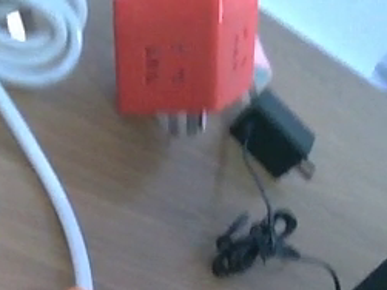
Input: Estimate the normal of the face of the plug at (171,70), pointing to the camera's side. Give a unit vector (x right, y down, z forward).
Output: x=-0.36, y=0.27, z=-0.89
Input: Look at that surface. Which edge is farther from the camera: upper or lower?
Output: Lower.
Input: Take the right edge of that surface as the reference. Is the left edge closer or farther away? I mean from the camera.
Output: Farther away.
